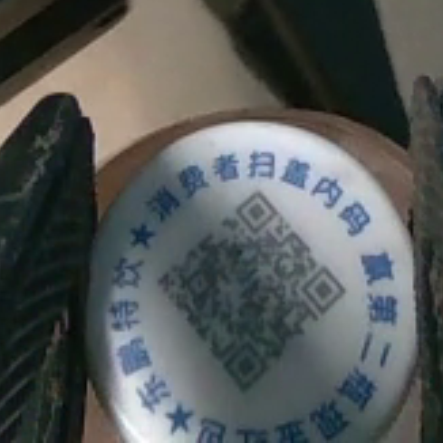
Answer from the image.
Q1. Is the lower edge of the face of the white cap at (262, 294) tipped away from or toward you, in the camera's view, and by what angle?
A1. 8 degrees toward me

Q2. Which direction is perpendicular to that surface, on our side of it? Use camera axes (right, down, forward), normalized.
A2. x=-0.01, y=-0.19, z=-0.98

